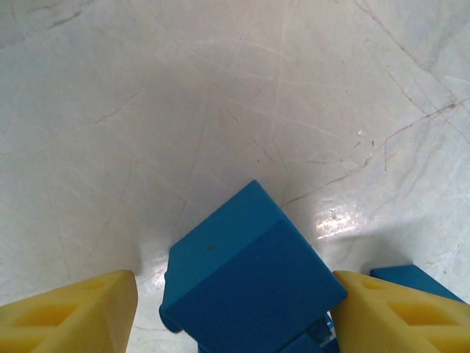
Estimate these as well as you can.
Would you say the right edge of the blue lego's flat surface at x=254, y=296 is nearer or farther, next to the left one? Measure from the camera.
Farther.
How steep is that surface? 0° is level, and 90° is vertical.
2°.
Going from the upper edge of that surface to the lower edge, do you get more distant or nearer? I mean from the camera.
More distant.
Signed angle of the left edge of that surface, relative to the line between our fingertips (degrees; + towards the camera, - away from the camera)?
6
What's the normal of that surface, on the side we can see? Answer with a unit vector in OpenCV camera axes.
(0.11, 0.24, -0.96)
